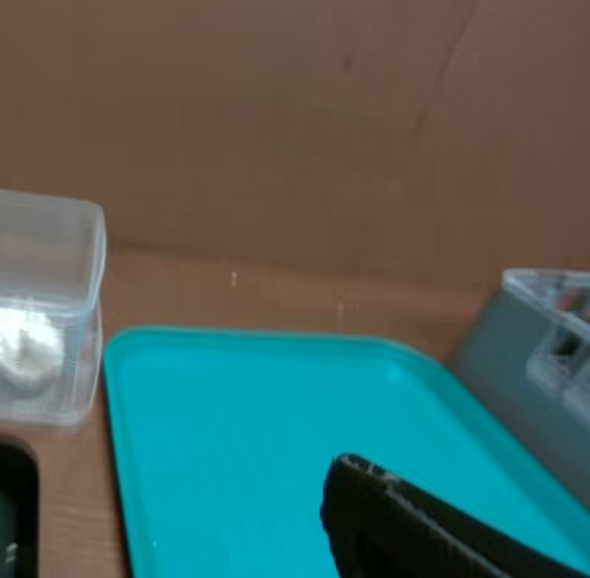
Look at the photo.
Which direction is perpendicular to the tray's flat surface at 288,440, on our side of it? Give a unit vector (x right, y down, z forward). x=0.29, y=-0.86, z=-0.43
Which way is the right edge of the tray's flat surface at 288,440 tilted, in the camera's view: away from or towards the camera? away
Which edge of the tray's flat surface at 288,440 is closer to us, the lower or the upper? lower
